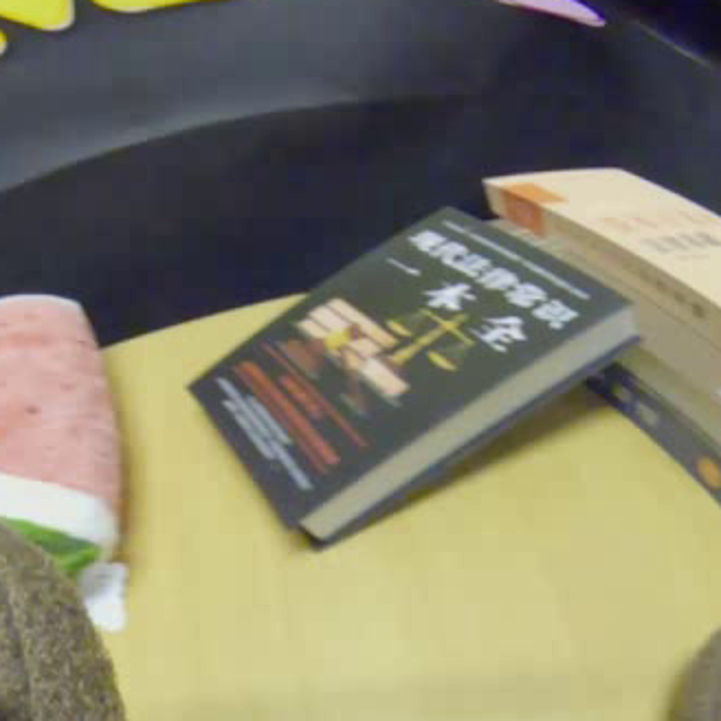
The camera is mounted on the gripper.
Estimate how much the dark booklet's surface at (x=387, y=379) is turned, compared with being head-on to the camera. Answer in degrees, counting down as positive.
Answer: -37
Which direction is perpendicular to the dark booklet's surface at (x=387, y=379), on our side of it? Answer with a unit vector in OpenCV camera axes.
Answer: x=-0.44, y=-0.57, z=-0.70
